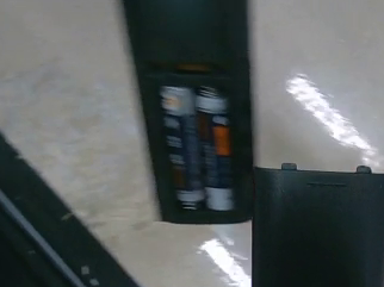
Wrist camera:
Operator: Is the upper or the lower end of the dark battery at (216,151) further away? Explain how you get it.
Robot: Ends: lower (222,210); upper (210,87)
Axis, upper to lower (right, down, forward): x=0.09, y=0.94, z=0.34
Result: lower
